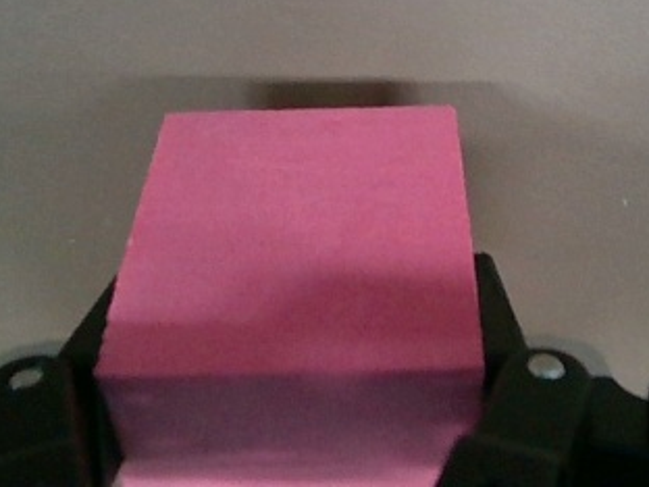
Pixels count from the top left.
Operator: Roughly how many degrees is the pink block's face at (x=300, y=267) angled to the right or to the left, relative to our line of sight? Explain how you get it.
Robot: Normal (right, down, forward): [-0.08, -0.64, -0.77]
Result: 7° left.
